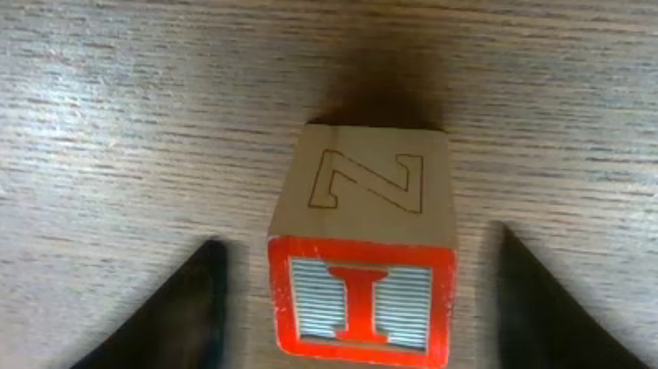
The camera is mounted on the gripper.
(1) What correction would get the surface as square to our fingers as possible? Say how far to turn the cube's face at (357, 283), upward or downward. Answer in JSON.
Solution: {"turn": "up", "degrees": 1}
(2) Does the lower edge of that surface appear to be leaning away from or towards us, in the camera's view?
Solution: away
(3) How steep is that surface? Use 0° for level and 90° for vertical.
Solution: 2°
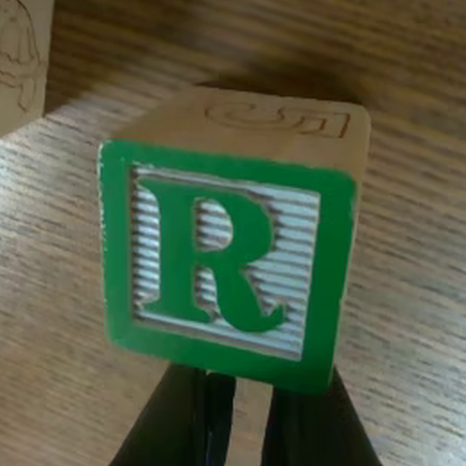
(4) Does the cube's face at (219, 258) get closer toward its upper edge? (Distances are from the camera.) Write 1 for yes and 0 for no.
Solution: 1
